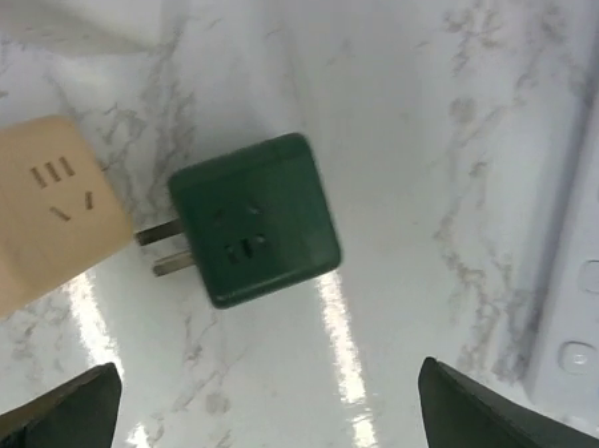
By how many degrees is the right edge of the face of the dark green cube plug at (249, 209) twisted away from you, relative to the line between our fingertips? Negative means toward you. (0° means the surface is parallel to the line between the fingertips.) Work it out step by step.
Normal (right, down, forward): x=0.19, y=0.04, z=-0.98
Line between the fingertips: x=1.00, y=0.00, z=0.05
Result: 8
